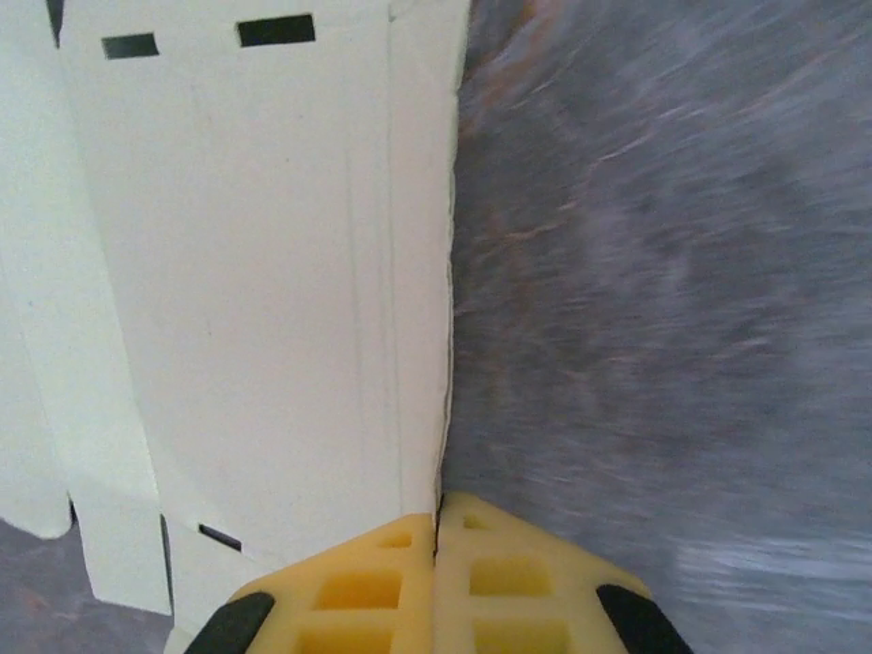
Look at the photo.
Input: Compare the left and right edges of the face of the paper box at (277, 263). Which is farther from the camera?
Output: left
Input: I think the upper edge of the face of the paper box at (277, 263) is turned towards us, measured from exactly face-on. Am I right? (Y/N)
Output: Y
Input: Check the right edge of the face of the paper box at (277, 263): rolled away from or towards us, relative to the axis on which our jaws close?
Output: towards
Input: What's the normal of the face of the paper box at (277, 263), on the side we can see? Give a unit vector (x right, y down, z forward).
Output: (-0.36, 0.23, -0.90)
